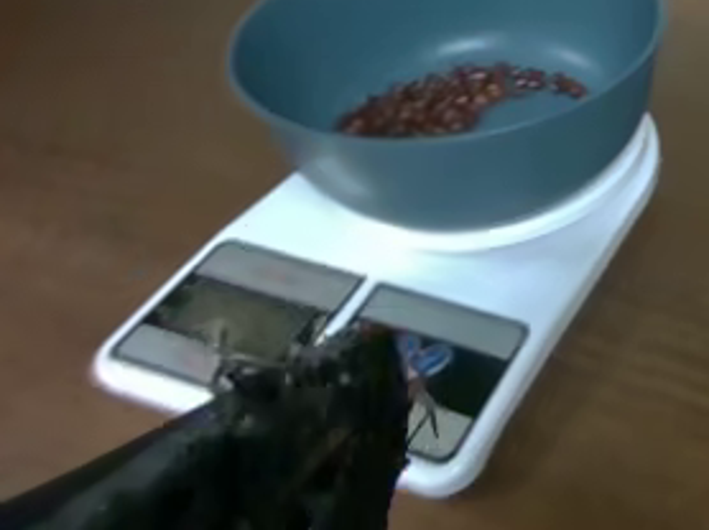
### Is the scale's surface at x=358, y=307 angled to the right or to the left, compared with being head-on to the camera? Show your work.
Normal (right, down, forward): x=-0.31, y=-0.62, z=-0.72
Result: Left

